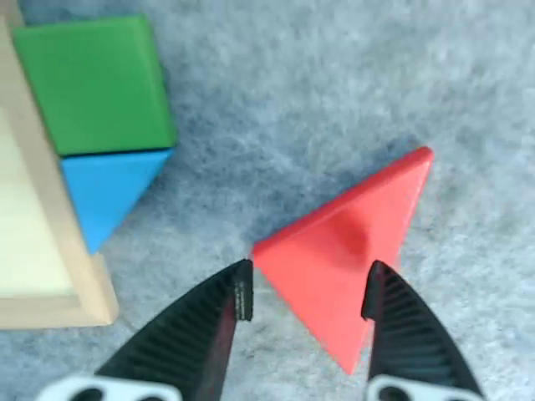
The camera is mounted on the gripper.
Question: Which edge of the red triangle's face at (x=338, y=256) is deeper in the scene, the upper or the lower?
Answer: The lower edge.

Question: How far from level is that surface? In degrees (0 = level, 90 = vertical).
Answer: 1 degree.

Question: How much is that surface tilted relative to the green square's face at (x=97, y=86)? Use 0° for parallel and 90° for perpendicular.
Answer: 1 degree.

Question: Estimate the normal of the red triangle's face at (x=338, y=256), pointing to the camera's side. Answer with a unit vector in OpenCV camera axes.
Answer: x=-0.05, y=0.43, z=-0.90

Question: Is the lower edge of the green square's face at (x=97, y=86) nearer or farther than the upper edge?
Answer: Farther.

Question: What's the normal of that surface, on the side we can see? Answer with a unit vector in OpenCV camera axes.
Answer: x=-0.05, y=0.44, z=-0.90

